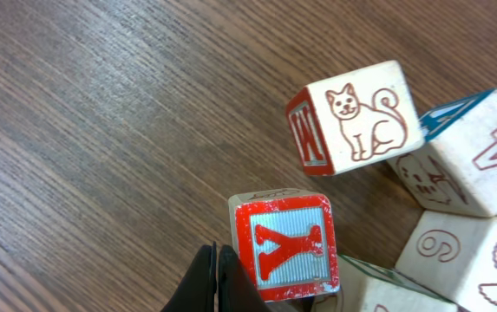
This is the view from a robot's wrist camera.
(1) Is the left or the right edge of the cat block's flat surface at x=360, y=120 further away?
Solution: The right edge
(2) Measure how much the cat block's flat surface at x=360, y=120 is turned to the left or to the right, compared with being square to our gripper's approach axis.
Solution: To the right by 1 deg
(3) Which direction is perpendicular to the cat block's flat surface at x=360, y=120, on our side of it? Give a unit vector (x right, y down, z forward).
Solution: x=0.12, y=-0.05, z=-0.99
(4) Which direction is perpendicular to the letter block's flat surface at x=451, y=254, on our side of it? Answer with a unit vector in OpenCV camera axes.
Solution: x=-0.86, y=-0.50, z=-0.10
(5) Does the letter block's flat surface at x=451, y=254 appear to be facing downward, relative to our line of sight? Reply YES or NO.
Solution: NO
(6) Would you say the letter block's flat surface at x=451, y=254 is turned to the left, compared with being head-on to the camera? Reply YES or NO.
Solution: YES
